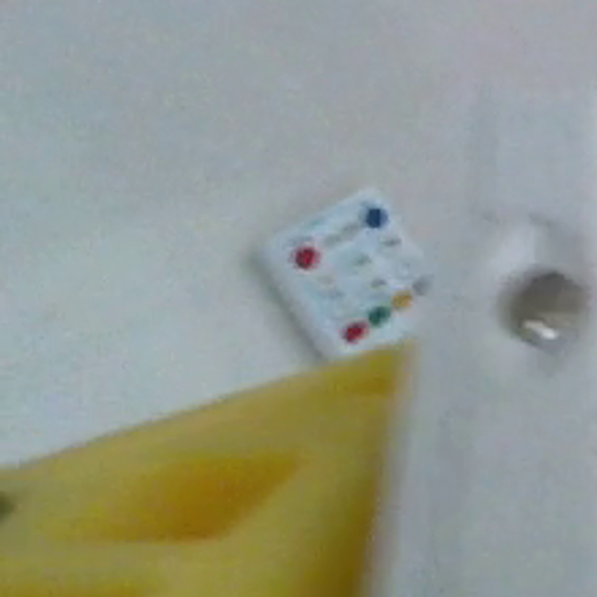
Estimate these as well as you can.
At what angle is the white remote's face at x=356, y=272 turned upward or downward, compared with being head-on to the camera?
18 degrees upward.
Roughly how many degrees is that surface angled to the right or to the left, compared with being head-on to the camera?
22 degrees to the right.
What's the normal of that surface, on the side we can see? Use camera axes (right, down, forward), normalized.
[0.31, -0.28, -0.91]
